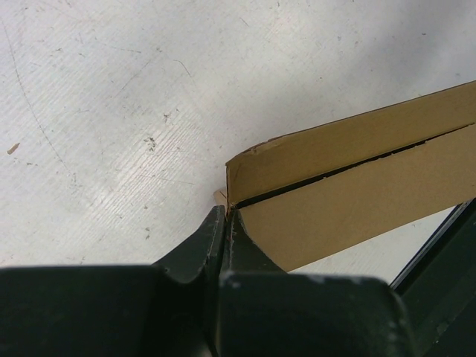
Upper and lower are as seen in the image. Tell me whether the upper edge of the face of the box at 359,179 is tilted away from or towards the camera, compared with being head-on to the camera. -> towards the camera
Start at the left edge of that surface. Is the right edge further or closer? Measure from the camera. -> further
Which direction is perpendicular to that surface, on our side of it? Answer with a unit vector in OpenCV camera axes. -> x=0.22, y=0.19, z=-0.96
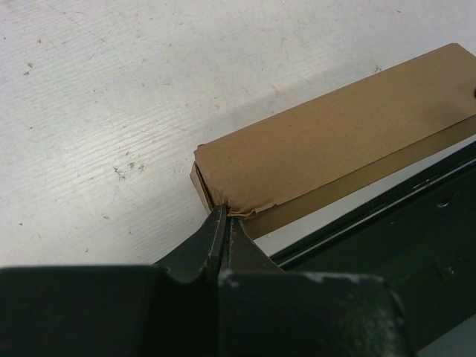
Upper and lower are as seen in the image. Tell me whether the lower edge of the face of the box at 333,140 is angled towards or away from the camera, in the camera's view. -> towards the camera
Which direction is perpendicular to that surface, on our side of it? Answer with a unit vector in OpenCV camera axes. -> x=0.02, y=-0.42, z=-0.91
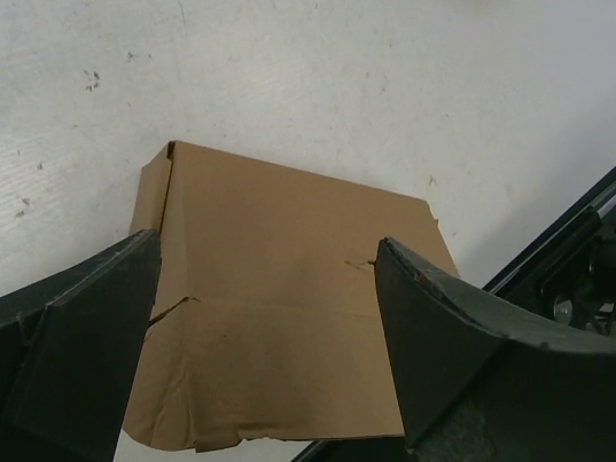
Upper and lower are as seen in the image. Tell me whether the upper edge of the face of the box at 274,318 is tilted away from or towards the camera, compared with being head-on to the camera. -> away from the camera
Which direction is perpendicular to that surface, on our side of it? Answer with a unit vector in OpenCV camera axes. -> x=0.54, y=-0.47, z=-0.70
